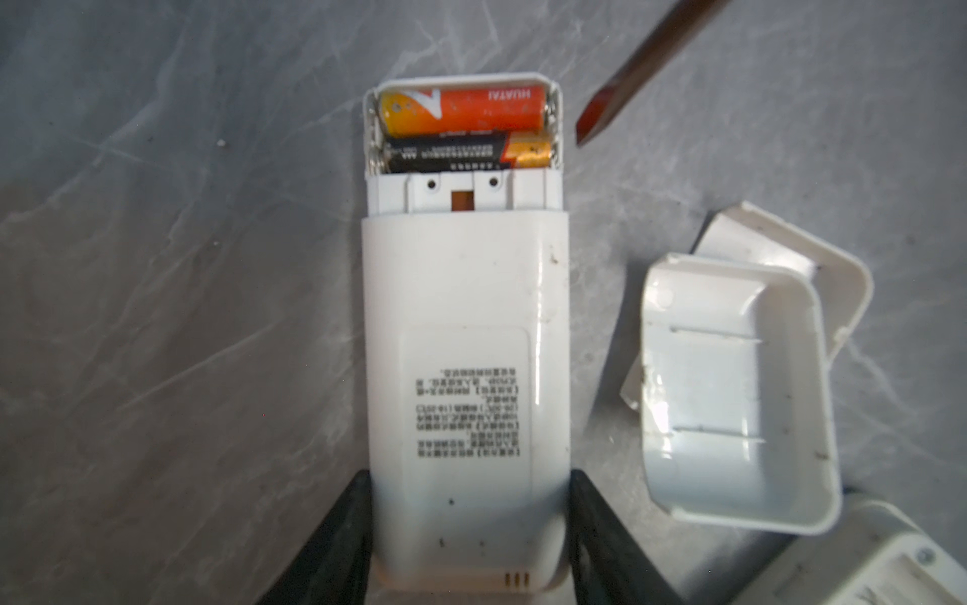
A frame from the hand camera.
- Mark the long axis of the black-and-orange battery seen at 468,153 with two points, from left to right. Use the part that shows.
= 384,157 and 552,148
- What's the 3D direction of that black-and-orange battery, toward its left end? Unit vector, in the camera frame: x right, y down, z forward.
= (-1.00, 0.02, 0.04)
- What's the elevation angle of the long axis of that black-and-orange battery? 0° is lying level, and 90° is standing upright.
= 2 degrees
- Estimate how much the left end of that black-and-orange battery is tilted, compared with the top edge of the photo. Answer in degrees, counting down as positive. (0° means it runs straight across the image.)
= 3
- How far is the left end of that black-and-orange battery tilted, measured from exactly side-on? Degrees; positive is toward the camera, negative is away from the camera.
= -4
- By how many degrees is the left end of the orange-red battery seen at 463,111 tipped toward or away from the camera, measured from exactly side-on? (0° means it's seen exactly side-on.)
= 5 degrees away
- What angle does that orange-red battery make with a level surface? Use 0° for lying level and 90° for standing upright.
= 3 degrees
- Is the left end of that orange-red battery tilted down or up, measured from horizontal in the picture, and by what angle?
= 1 degree down
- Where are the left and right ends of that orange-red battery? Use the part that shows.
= 380,112 and 545,110
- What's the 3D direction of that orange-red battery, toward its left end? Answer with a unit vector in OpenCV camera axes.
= (-1.00, -0.02, 0.02)
